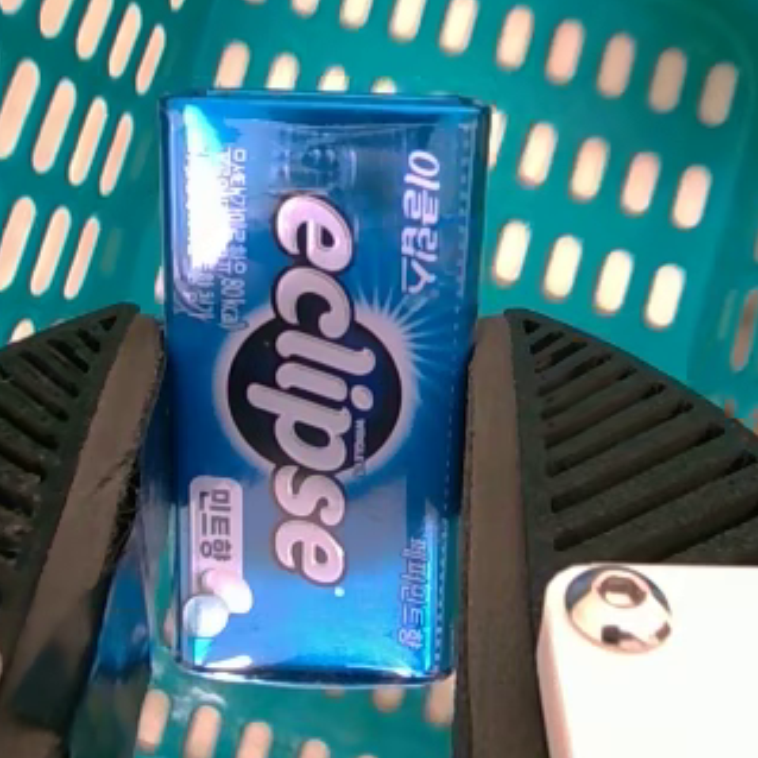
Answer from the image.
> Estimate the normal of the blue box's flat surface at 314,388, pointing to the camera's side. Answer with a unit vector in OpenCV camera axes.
[-0.01, 0.30, -0.95]
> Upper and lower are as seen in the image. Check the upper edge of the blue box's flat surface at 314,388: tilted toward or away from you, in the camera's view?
Toward me
